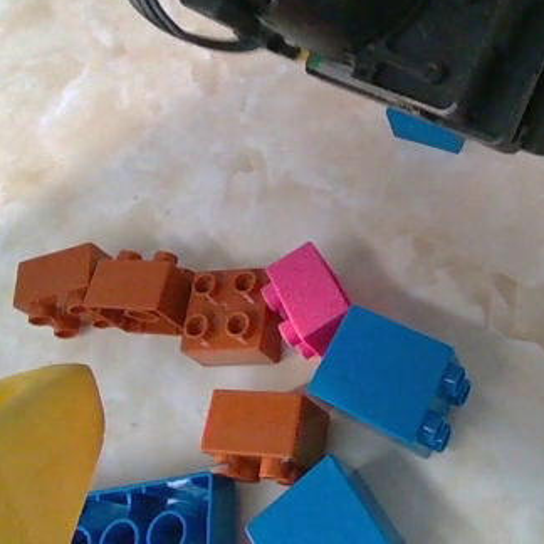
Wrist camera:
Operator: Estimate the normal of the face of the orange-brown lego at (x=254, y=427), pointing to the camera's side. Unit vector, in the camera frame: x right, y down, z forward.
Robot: [-0.35, -0.39, -0.85]
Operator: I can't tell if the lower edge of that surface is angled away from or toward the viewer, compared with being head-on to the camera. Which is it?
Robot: toward
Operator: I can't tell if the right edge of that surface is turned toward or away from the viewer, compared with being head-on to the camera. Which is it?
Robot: toward
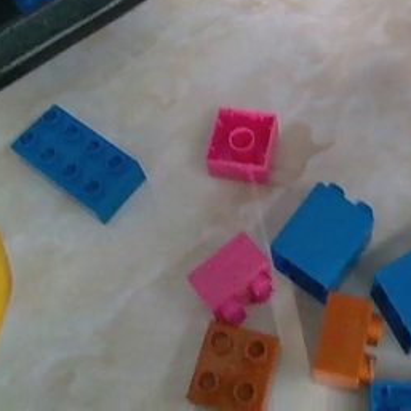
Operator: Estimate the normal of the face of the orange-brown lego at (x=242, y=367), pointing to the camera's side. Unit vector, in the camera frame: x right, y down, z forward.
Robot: [-0.20, -0.40, -0.90]
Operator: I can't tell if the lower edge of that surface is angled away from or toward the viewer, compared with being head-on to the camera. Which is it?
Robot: toward
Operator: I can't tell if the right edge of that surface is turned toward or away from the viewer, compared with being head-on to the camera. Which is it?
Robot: toward
